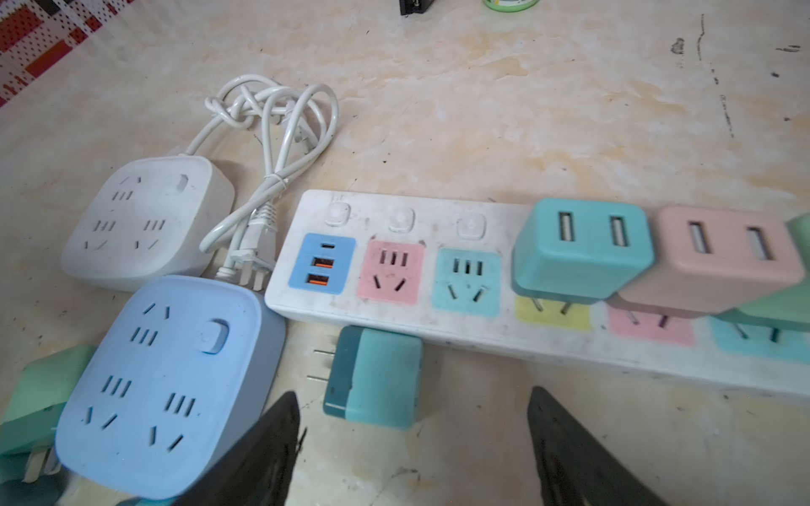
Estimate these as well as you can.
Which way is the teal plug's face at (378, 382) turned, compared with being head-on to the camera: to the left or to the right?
to the left
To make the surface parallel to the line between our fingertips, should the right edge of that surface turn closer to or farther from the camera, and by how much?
turn it 5° farther from the camera
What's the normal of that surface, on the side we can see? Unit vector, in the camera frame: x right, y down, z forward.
[-0.10, -0.41, -0.91]
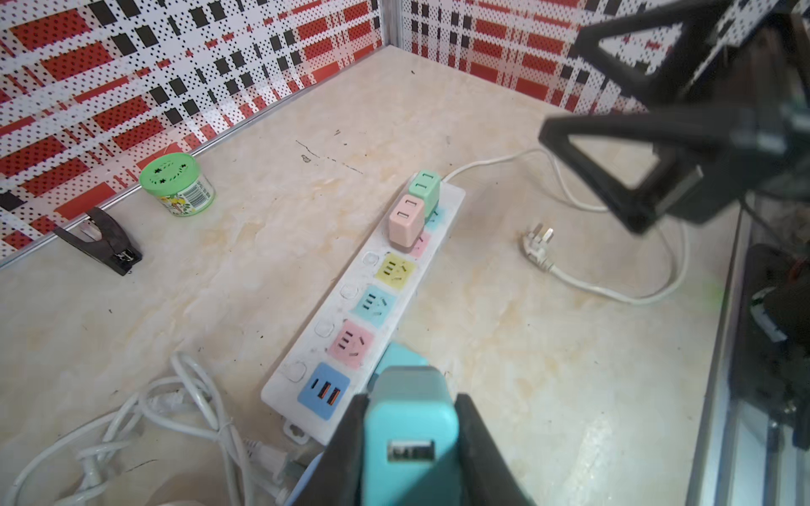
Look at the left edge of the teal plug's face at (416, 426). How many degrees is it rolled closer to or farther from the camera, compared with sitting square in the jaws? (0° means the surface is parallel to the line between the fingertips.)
1° closer to the camera
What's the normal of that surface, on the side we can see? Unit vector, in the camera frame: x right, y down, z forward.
[0.00, -0.11, -0.99]
